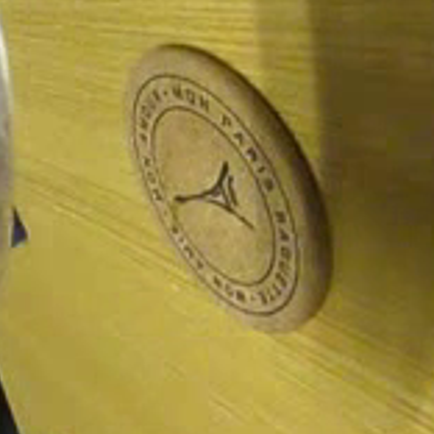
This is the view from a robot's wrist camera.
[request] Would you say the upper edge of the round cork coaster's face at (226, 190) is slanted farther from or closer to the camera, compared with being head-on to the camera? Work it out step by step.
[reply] Normal (right, down, forward): x=-0.79, y=0.40, z=-0.46
Result: closer
